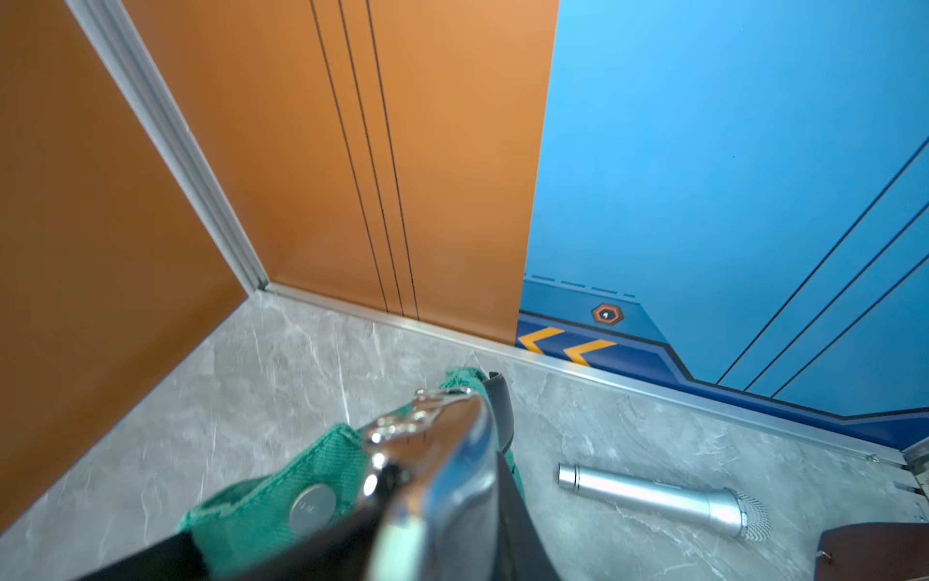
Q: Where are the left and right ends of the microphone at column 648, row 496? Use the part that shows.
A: column 556, row 473 and column 770, row 526
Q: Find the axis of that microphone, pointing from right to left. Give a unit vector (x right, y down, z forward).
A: x=-0.97, y=-0.11, z=0.23
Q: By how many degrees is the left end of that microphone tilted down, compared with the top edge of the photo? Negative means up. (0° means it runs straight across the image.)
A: -14
